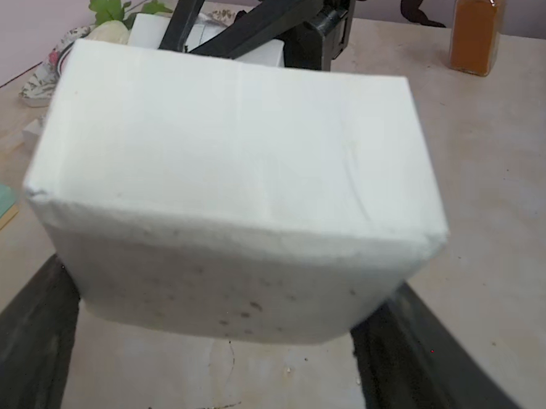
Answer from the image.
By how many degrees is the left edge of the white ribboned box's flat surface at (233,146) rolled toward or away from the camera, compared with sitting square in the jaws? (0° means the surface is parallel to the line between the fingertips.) toward by 1 degree
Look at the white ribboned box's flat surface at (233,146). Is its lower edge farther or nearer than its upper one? nearer
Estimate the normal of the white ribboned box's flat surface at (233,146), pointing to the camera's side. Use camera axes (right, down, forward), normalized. x=0.15, y=-0.33, z=-0.93
